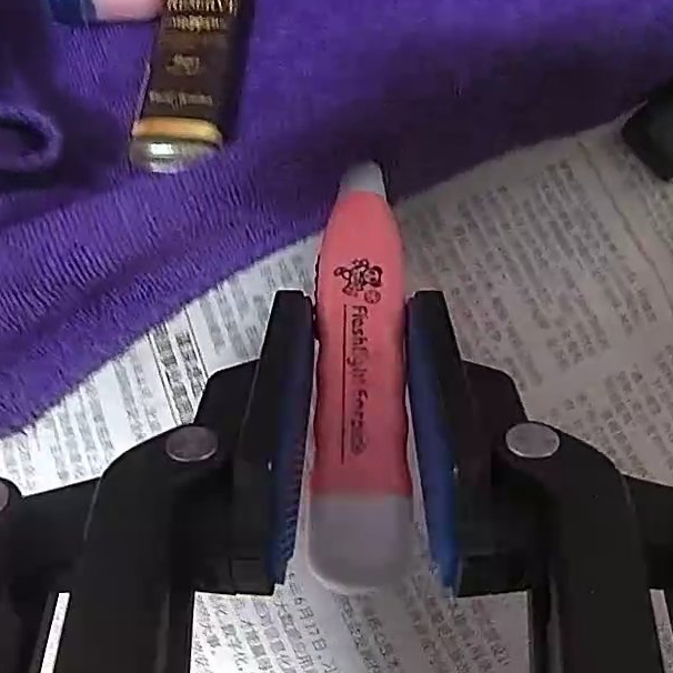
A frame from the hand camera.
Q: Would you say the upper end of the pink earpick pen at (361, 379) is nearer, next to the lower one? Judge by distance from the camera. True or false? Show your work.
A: Ends: upper (360, 165); lower (361, 592)
Axis, lower to upper (right, down, forward): x=0.01, y=-0.97, z=0.24
Result: False
